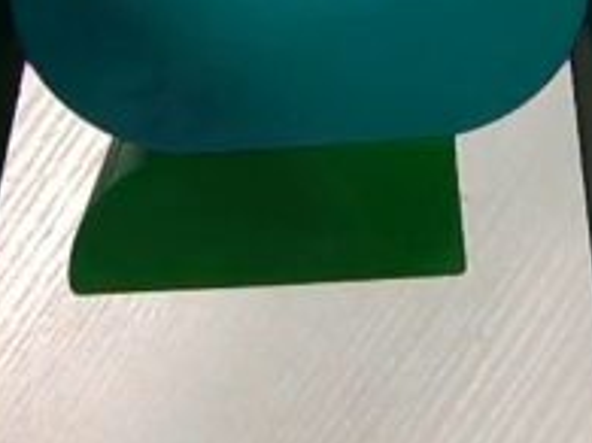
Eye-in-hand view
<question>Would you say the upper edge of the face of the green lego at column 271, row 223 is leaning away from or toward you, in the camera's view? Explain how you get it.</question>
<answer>Normal (right, down, forward): (-0.15, 0.31, -0.94)
Result: Toward me.</answer>
